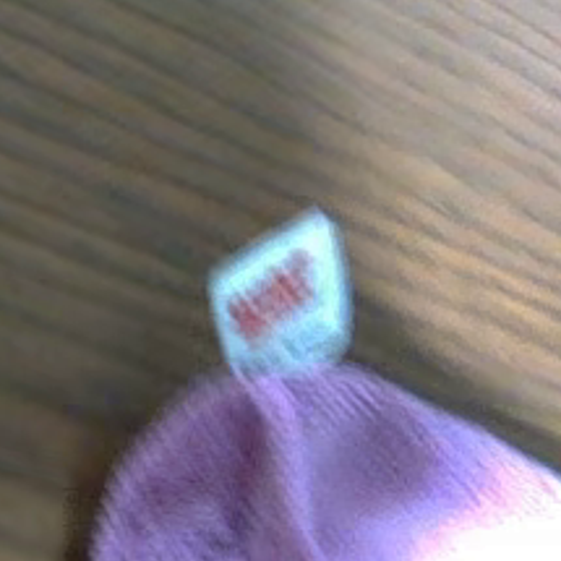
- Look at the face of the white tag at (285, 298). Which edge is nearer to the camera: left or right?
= The left edge.
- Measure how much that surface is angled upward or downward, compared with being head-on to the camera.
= 6° upward.
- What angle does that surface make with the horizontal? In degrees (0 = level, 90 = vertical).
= 1°.
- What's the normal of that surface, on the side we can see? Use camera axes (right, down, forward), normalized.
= x=0.62, y=-0.10, z=-0.78
